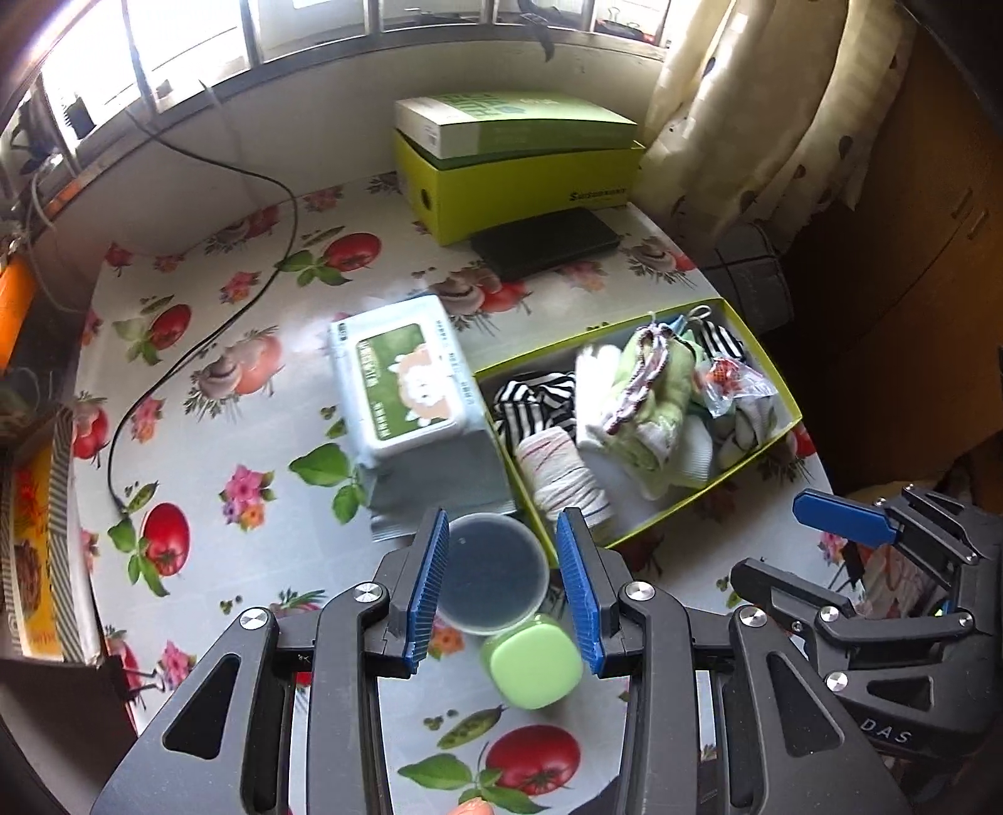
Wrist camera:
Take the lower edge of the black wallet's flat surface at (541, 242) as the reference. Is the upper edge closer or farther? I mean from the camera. Farther
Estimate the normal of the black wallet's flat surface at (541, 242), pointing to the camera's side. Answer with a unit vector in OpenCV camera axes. (0.07, -0.43, -0.90)
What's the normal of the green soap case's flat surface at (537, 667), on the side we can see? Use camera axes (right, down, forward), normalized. (0.06, -0.46, -0.89)
